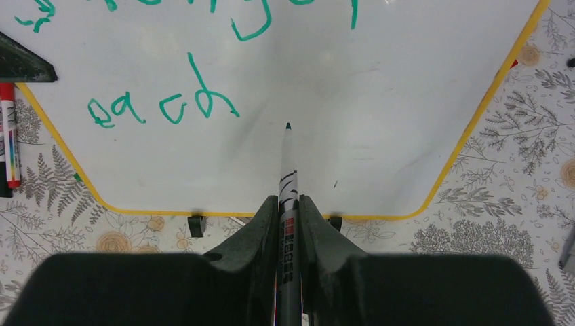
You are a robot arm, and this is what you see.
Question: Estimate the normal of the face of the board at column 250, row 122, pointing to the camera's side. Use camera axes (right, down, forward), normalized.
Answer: x=-0.01, y=0.69, z=-0.72

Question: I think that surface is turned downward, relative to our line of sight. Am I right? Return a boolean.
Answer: true

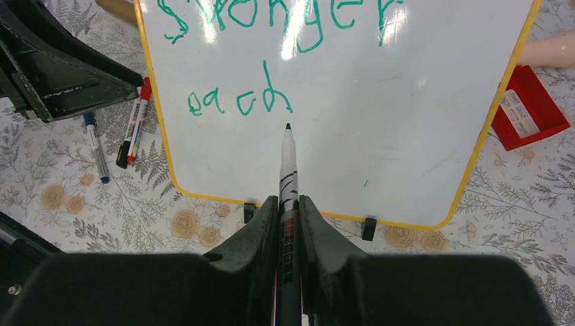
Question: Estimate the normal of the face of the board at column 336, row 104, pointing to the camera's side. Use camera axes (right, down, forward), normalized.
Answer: x=-0.22, y=0.49, z=-0.84

